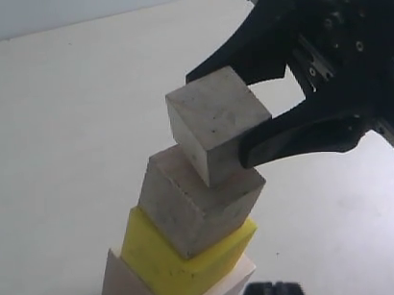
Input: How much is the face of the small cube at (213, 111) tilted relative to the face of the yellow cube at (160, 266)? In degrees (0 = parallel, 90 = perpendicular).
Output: 67°.
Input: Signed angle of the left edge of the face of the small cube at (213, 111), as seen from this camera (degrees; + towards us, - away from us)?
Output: 0
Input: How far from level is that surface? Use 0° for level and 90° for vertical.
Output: 20°.
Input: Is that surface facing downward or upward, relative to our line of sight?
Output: Upward.
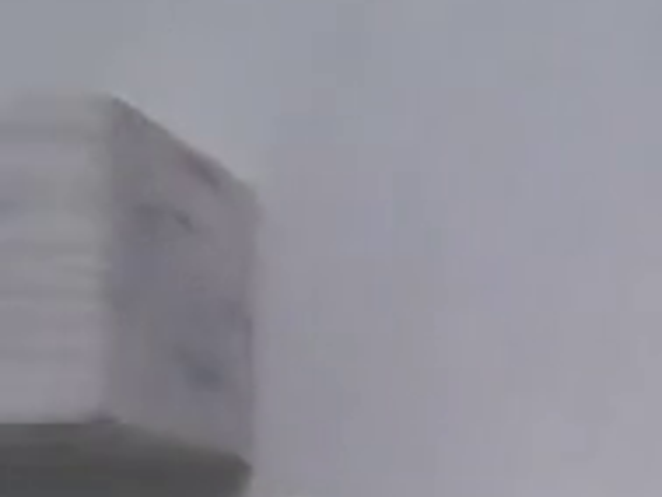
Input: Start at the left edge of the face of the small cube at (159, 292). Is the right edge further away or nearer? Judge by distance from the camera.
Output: Further away.
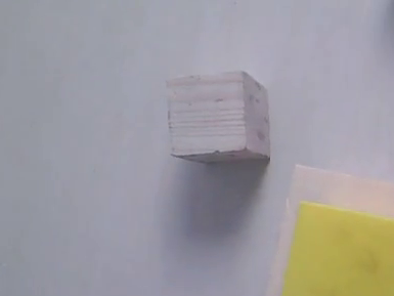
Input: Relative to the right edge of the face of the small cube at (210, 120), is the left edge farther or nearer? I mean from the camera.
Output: Farther.
